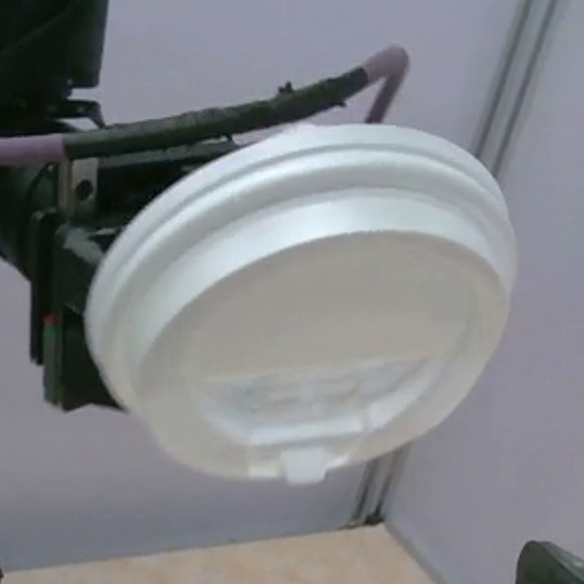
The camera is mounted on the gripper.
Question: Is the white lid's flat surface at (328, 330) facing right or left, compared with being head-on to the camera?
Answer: right

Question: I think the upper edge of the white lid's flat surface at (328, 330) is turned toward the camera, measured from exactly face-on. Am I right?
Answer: yes

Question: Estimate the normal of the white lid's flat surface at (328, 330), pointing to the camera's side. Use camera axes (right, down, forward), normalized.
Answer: [0.26, 0.72, -0.64]

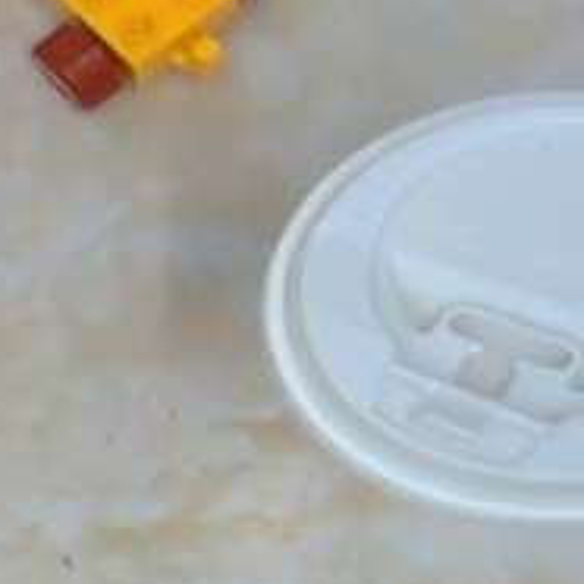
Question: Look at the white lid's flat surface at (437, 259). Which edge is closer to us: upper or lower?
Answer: the lower edge

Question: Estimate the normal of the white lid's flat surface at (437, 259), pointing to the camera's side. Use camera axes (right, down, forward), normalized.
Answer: [0.01, -0.20, -0.98]

